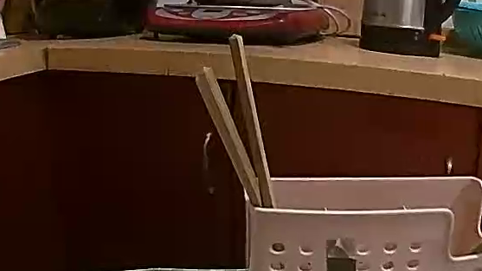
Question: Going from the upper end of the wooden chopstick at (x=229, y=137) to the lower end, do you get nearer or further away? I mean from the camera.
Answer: Further away

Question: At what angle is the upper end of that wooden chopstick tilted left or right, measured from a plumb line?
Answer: 22 degrees left

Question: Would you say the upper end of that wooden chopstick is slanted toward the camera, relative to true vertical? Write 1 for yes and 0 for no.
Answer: 1

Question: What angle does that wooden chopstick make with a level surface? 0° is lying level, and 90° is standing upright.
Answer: 64 degrees

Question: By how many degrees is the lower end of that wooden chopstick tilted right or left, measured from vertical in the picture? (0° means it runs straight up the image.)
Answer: 23 degrees right

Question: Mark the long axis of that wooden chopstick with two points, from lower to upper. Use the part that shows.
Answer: (x=259, y=205) and (x=201, y=68)

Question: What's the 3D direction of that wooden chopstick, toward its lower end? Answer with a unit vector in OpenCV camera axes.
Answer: (0.34, 0.82, 0.47)

